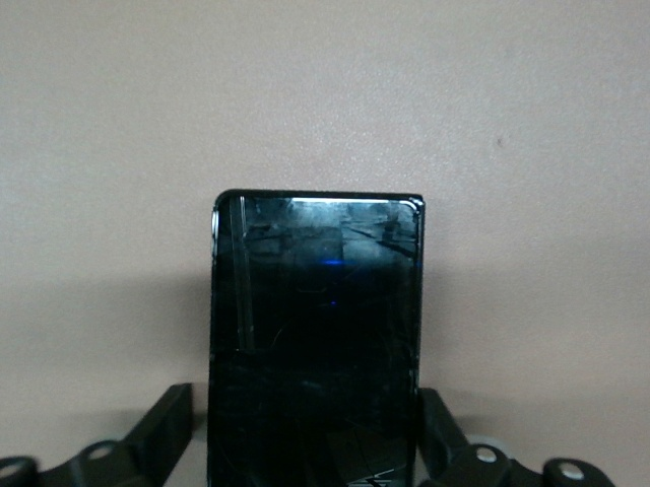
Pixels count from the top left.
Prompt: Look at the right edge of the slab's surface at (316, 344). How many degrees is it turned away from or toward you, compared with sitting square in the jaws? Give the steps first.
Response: Normal (right, down, forward): [-0.01, 0.01, -1.00]
Line between the fingertips: [1.00, -0.02, -0.01]
Result: 0°

